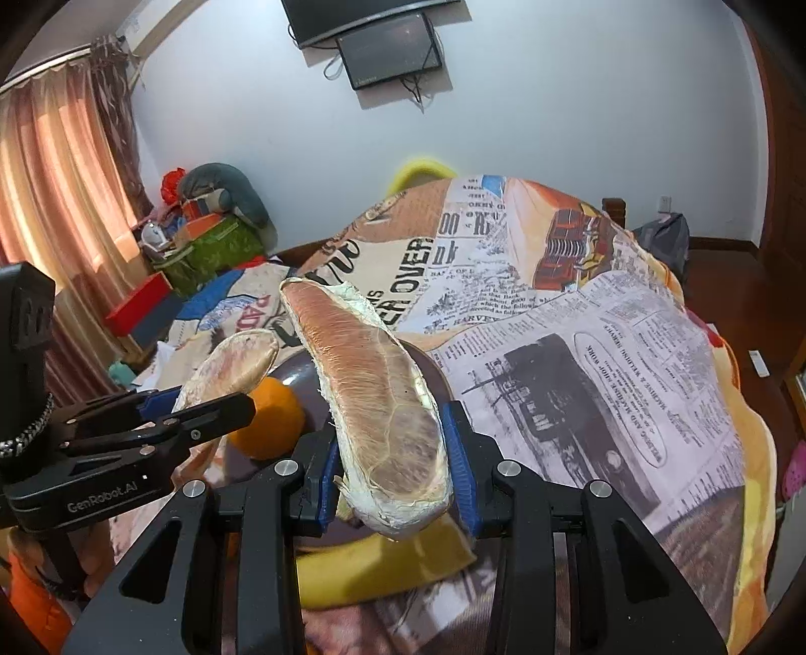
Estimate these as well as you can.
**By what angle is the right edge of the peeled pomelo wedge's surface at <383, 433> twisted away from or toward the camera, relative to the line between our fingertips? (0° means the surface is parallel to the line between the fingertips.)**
away by 15°

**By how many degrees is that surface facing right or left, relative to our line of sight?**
right by 14°

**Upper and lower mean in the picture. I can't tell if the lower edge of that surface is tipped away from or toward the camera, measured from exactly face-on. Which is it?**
toward

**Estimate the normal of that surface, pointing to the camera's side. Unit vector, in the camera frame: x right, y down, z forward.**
(0.28, -0.62, -0.73)

